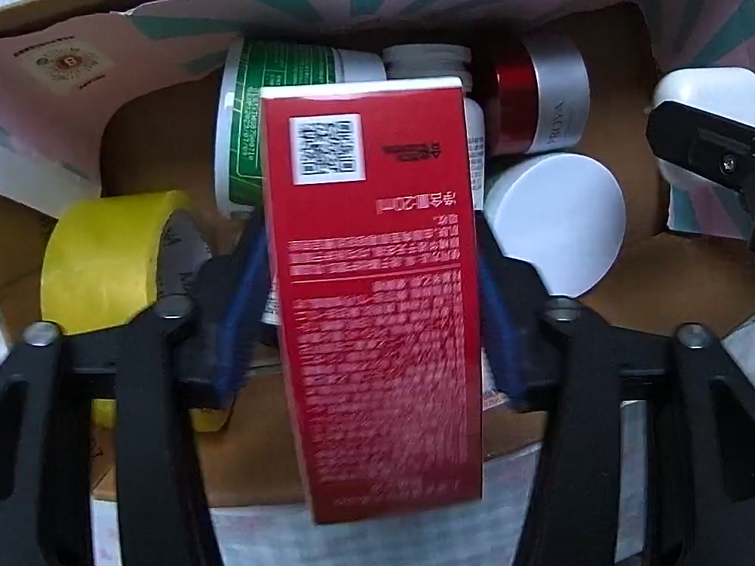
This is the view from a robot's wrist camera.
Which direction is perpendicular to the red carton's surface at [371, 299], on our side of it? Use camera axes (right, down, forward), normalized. x=0.09, y=0.24, z=-0.97
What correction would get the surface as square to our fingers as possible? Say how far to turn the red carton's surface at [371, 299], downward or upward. turn it 23° down
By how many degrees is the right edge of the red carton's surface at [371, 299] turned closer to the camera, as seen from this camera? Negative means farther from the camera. -4
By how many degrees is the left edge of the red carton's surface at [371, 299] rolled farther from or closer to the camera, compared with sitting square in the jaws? 3° closer
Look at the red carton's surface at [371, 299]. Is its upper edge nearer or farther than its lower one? nearer
